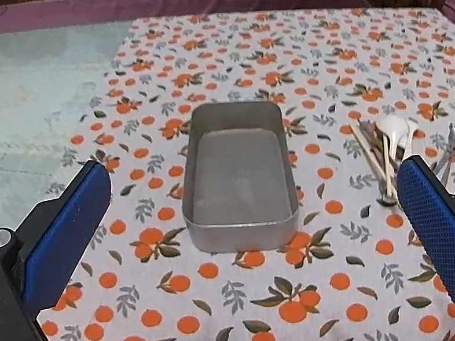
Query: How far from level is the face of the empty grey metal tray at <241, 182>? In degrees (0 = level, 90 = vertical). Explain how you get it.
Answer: Normal (right, down, forward): (-0.07, -0.66, -0.75)
Up: (-0.08, -0.67, -0.74)
Result: 1°
